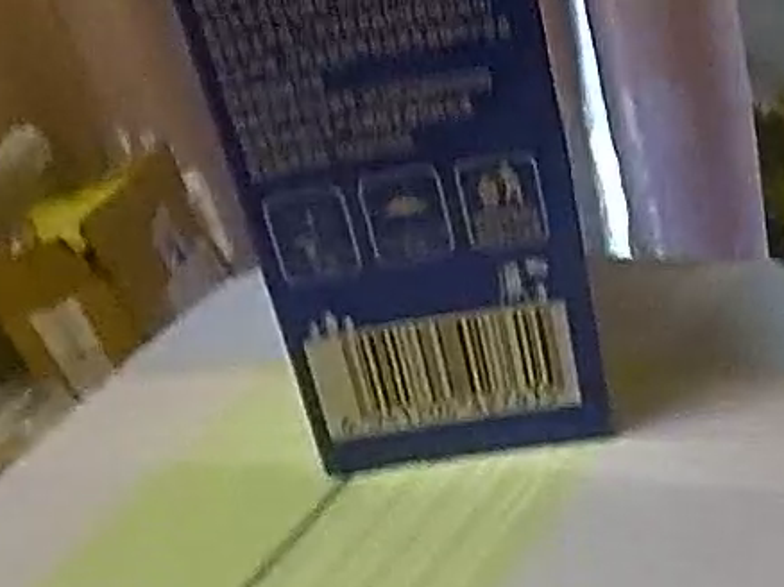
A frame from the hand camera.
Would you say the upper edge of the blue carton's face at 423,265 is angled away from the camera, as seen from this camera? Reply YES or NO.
NO
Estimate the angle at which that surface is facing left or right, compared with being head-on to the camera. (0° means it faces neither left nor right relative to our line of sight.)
0 degrees
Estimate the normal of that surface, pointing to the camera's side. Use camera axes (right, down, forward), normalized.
x=-0.01, y=0.34, z=-0.94
